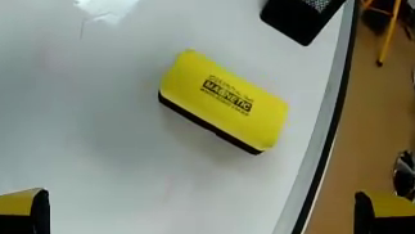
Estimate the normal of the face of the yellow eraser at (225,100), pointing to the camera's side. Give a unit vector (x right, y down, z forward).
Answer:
x=0.19, y=-0.33, z=-0.92
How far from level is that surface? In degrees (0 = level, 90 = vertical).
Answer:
2°
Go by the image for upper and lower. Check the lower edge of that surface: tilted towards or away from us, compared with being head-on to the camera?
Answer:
Towards
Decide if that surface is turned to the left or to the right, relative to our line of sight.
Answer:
Right
